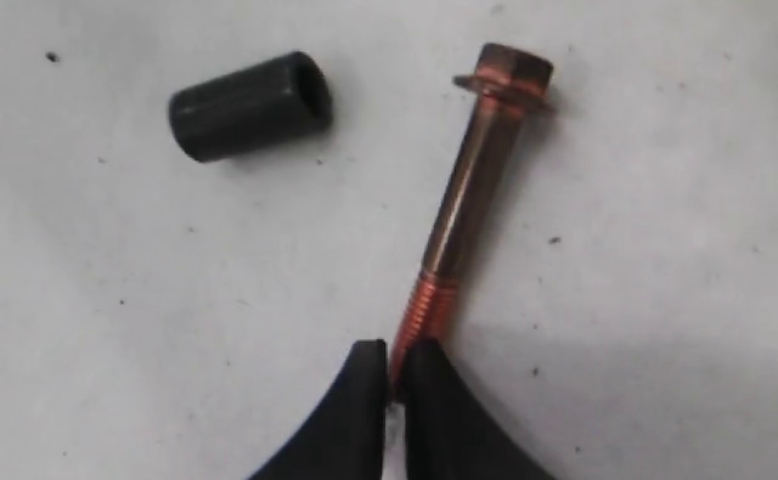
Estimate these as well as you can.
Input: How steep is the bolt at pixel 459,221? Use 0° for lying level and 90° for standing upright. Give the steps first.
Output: Ends: upper 522,51; lower 398,386
Axis, lower to upper (right, down, forward): x=0.31, y=-0.92, z=-0.24
Up: x=-0.39, y=0.05, z=-0.92
Result: 3°.
